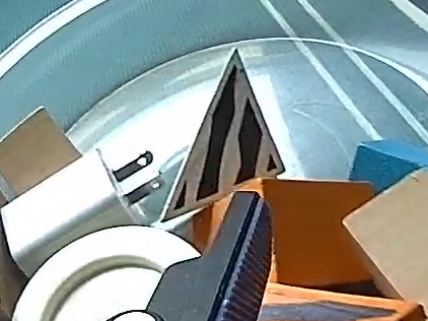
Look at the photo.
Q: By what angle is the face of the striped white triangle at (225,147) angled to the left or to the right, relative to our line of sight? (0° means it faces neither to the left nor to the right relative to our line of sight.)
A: 4 deg right
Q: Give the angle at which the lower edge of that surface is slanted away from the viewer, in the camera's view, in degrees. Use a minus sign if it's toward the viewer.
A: -3
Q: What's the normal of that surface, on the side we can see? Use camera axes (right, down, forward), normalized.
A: [0.06, -0.03, -1.00]
